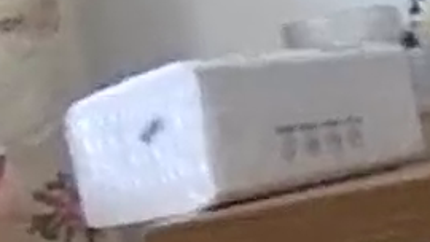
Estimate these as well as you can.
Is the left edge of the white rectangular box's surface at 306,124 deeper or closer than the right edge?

Closer.

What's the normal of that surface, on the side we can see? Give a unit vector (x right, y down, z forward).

[0.66, -0.18, -0.73]

